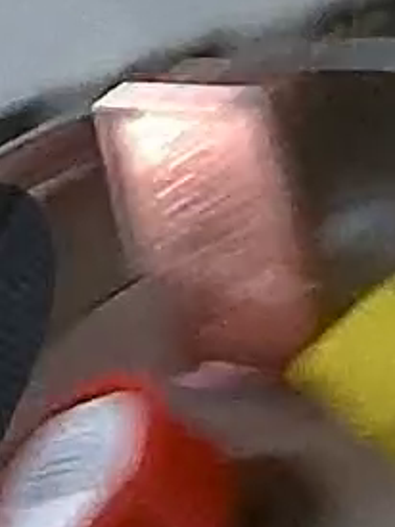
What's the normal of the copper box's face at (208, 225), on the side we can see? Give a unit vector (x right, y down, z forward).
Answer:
x=-0.48, y=0.41, z=-0.77
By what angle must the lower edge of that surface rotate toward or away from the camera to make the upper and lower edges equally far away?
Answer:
turn it 26° toward the camera
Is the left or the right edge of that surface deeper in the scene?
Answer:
left
